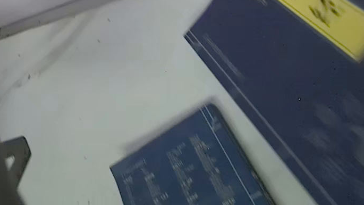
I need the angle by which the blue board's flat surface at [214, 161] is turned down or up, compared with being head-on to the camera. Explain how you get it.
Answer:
Normal (right, down, forward): (-0.63, -0.25, -0.73)
Result: 14° up
